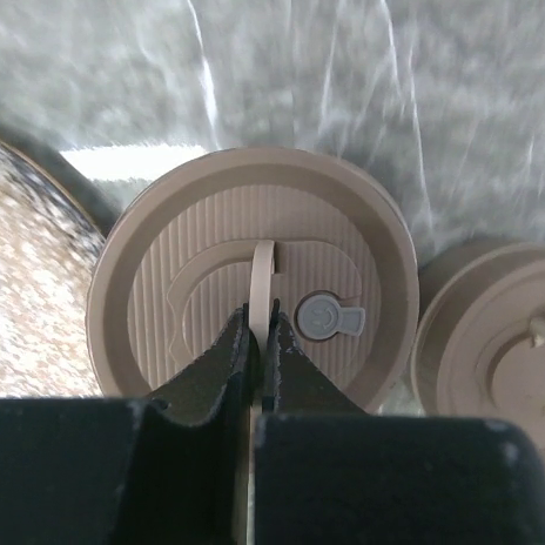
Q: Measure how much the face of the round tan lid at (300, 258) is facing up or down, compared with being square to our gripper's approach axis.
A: 42° up
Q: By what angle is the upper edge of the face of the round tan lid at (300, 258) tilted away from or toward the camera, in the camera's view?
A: 8° toward the camera
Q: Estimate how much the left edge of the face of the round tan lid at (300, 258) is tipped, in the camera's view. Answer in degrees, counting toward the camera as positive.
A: 8
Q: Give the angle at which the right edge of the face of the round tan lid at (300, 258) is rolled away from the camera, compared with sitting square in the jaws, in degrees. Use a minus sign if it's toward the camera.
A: 7
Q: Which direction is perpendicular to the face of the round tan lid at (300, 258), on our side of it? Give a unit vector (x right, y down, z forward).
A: [0.08, 0.17, -0.98]
